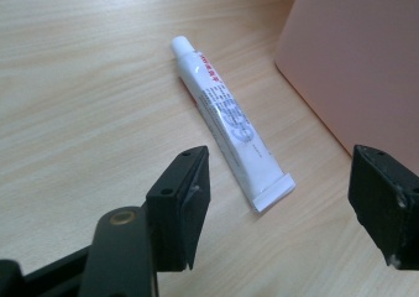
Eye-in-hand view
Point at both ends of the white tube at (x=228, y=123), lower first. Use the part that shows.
(x=275, y=203) and (x=176, y=37)
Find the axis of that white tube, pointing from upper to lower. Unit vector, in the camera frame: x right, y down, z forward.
[0.48, 0.85, -0.23]
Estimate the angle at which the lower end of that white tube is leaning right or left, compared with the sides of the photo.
31° right
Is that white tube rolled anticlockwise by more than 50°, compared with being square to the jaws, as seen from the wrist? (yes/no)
no
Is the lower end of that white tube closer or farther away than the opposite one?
closer
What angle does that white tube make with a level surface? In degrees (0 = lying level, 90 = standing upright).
5°
